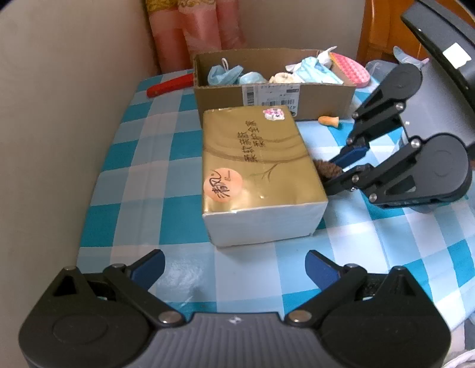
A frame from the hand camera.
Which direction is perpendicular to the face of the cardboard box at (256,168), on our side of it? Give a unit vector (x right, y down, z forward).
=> [-0.04, -0.60, -0.80]
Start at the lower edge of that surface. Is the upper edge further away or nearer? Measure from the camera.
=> further away
